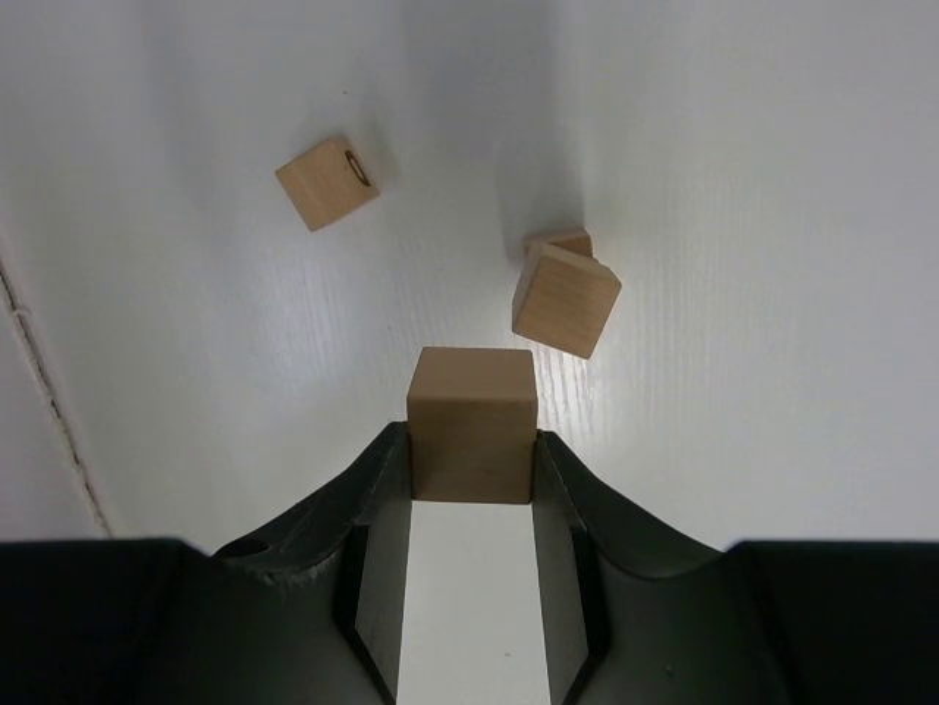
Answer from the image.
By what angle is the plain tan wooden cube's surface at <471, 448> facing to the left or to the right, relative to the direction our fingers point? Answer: 2° left
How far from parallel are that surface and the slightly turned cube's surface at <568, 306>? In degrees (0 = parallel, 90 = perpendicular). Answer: 8°
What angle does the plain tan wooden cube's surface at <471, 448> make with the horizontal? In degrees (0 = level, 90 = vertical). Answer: 6°
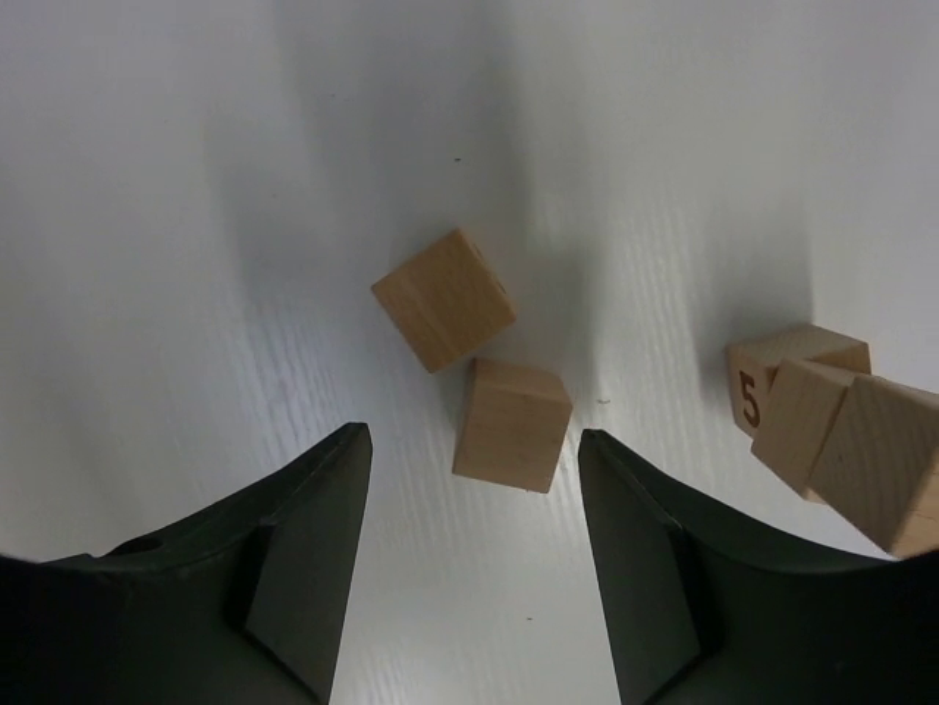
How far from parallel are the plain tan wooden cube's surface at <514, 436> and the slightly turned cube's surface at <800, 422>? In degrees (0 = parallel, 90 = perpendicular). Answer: 90°
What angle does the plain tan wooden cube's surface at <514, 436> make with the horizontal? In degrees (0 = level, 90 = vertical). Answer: 1°
